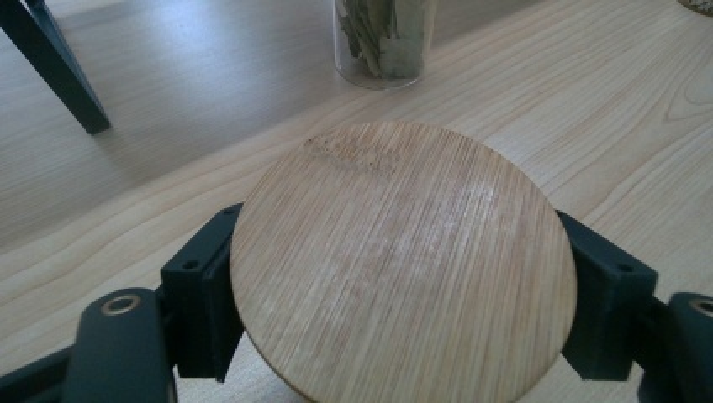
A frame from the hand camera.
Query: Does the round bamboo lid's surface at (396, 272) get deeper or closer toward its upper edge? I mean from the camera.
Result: deeper
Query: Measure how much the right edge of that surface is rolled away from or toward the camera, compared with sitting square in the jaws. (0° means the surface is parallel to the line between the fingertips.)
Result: away by 2°
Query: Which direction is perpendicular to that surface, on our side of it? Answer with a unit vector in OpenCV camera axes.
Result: x=0.03, y=-0.55, z=-0.83
